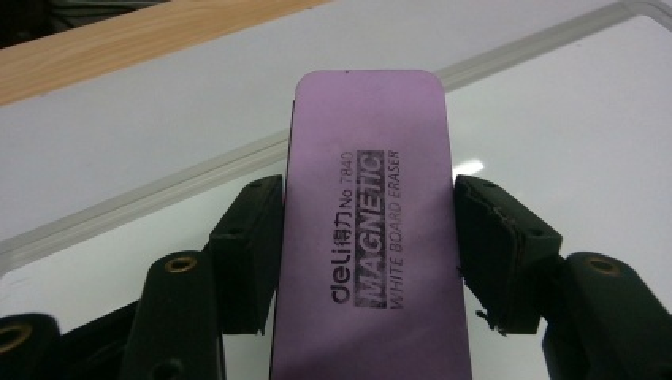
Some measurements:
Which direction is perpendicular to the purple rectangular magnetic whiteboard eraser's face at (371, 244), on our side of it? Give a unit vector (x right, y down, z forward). x=-0.04, y=-0.39, z=-0.92
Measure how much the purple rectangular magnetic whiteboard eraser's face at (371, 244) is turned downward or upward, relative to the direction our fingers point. 40° up
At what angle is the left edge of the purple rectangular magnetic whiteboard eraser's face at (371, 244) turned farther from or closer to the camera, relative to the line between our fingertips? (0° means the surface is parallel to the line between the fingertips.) 2° farther
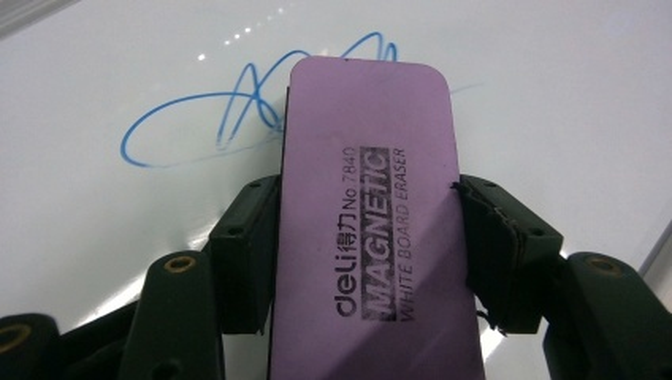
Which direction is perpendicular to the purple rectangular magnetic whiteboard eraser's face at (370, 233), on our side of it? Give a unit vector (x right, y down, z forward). x=0.08, y=-0.34, z=-0.94
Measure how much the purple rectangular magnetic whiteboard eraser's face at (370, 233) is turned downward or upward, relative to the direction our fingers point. 38° up
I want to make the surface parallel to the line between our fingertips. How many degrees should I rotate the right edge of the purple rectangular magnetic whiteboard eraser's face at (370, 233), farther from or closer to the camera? turn it 5° closer to the camera
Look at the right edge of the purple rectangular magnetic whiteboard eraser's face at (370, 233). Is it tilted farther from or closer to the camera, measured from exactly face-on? farther
